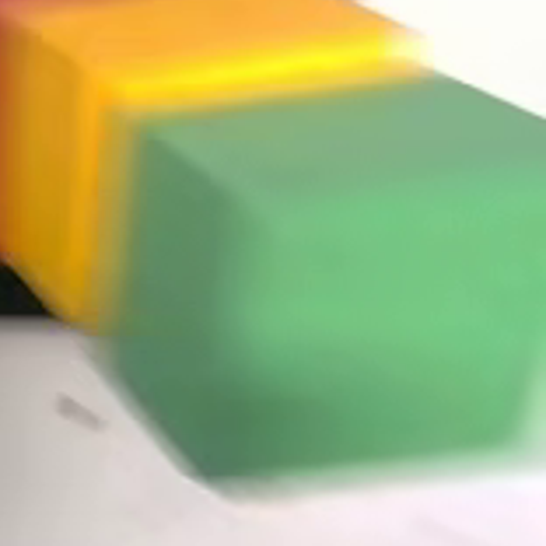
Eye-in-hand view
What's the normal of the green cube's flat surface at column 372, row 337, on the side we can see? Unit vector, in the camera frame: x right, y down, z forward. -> x=0.37, y=0.34, z=-0.86
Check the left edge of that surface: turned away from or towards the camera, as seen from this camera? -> towards
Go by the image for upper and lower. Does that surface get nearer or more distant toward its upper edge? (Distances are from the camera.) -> nearer
